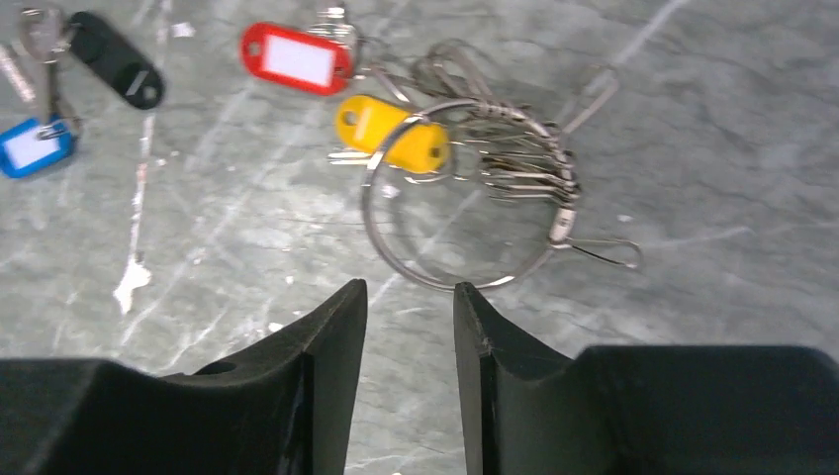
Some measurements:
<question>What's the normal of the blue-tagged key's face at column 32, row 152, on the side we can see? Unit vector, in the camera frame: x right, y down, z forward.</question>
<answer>x=-0.21, y=0.26, z=-0.94</answer>
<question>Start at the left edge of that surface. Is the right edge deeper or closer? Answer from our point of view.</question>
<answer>Closer.</answer>
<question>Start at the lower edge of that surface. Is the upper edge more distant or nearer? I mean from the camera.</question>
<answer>Nearer.</answer>
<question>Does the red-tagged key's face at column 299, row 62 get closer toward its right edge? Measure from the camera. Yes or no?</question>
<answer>Yes.</answer>
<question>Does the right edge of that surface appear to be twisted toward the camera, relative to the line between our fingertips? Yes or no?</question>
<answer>Yes.</answer>
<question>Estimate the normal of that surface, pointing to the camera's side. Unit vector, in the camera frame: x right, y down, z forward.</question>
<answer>x=-0.22, y=0.27, z=-0.94</answer>
